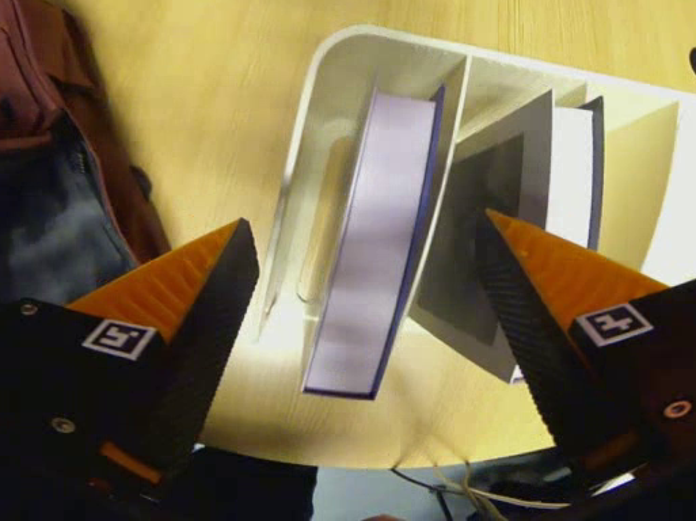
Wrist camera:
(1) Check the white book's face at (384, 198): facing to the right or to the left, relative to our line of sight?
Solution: To the right
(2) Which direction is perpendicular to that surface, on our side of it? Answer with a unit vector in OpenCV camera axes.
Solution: (0.09, 0.28, -0.96)
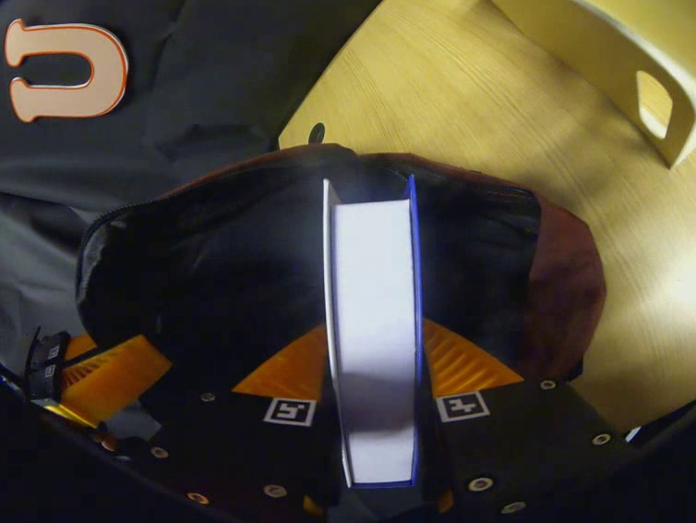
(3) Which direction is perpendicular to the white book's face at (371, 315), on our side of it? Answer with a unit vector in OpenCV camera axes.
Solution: (-0.13, -0.08, -0.99)
